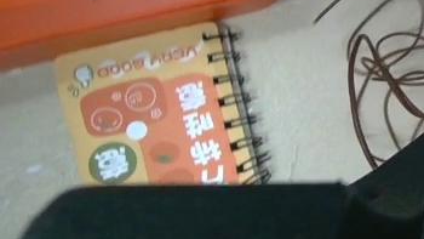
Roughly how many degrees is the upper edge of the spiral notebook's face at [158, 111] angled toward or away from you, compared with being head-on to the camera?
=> 5° toward me
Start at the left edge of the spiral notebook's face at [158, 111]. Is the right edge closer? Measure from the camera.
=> Yes
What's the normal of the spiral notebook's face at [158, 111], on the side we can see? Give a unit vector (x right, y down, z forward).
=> (-0.29, 0.10, -0.95)
